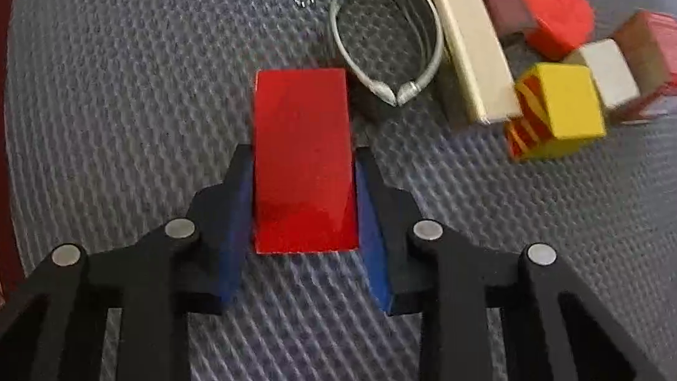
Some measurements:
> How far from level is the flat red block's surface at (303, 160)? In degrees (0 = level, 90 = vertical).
7°
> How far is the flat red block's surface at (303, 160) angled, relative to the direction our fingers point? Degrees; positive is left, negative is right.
0
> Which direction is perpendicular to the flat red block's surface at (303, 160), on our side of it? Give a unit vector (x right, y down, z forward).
[0.10, -0.06, -0.99]
